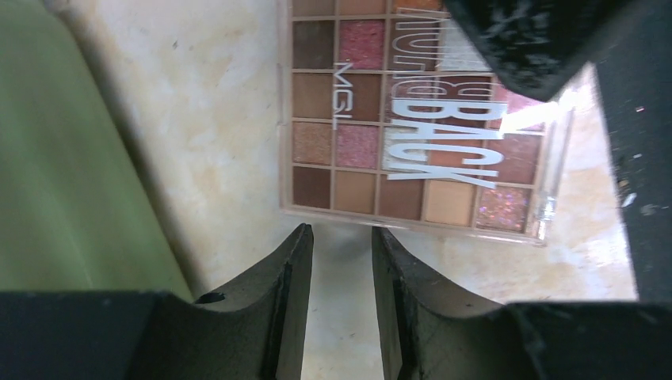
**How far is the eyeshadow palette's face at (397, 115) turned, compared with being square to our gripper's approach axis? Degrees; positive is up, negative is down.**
35

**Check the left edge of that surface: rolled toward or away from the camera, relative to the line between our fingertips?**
Away.

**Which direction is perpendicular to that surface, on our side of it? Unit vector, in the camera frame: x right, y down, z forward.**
[-0.30, 0.25, -0.92]

